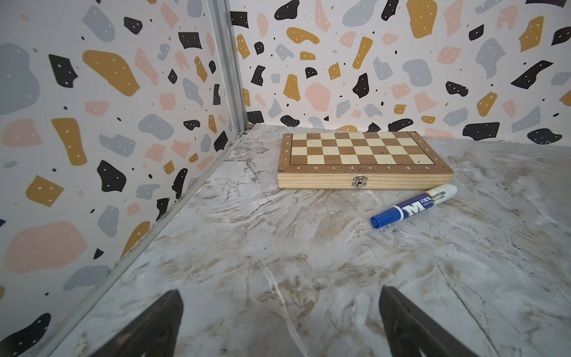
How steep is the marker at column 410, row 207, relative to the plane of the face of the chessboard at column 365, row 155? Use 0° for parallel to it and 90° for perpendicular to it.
3 deg
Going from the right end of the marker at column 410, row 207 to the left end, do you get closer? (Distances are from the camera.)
yes
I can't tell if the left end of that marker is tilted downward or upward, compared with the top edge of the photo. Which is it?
down
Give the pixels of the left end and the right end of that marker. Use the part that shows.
column 371, row 224 and column 456, row 187
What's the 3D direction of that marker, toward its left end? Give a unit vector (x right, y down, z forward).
x=-0.93, y=0.30, z=-0.22
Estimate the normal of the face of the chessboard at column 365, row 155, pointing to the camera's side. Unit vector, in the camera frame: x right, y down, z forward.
x=-0.05, y=-0.79, z=-0.61
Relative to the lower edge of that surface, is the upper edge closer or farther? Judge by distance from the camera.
farther
